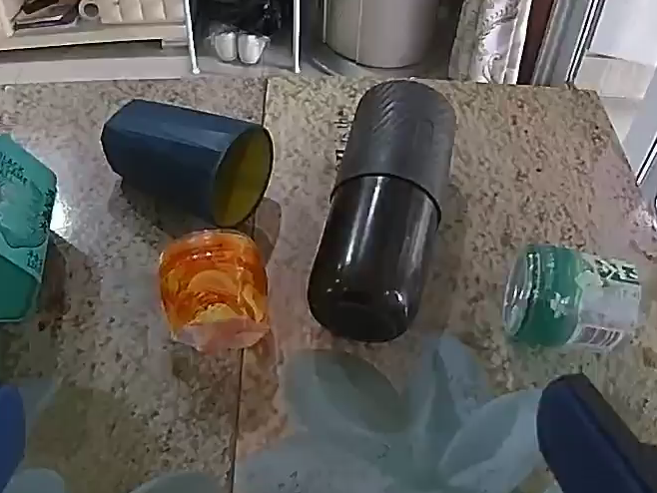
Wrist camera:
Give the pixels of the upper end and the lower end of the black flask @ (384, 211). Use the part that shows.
(412, 81) and (352, 340)
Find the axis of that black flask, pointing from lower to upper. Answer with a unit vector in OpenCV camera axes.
[0.24, -0.85, 0.47]
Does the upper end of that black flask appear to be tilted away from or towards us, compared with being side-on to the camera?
Away
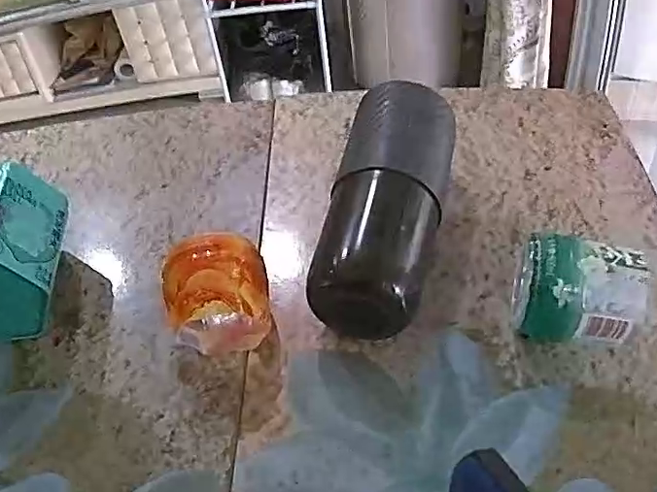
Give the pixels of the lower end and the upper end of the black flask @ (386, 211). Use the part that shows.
(351, 340) and (415, 82)
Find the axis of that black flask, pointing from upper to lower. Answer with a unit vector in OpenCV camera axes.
[-0.26, 0.83, -0.49]
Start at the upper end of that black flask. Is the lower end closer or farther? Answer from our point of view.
Closer
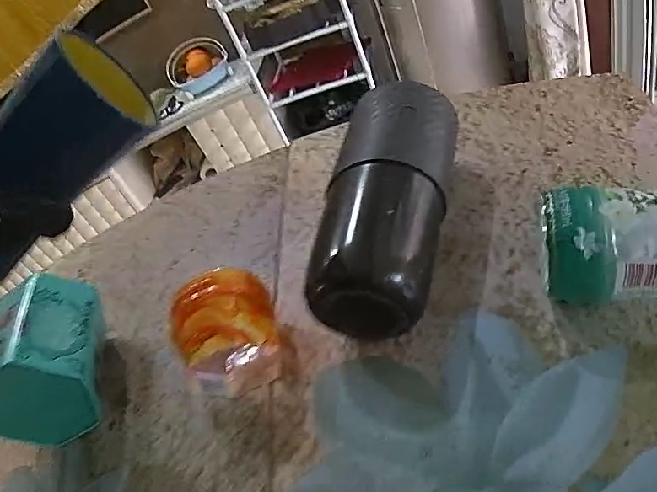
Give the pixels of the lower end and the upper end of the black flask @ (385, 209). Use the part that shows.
(359, 340) and (415, 81)
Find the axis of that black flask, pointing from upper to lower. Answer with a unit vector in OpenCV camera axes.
[-0.19, 0.83, -0.53]
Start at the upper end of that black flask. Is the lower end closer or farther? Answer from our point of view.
Closer
